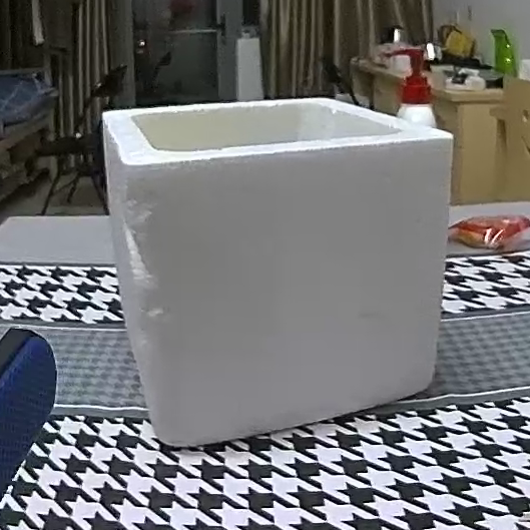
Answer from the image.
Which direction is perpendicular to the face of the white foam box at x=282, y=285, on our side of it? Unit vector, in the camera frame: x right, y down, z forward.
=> x=0.31, y=0.36, z=-0.88
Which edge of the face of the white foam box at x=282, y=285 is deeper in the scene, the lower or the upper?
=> The lower edge
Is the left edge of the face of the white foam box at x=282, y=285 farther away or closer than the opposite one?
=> Closer
